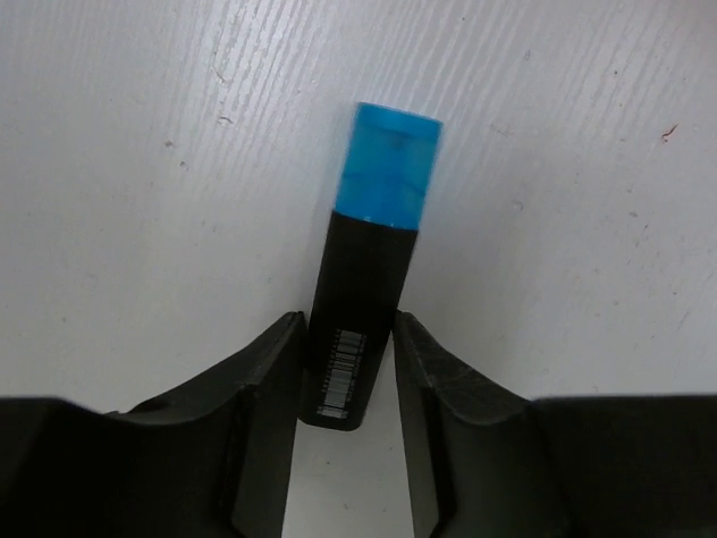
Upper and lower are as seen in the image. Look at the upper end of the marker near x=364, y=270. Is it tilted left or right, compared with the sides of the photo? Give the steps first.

Ends: upper x=401, y=111; lower x=327, y=428
Result: Right.

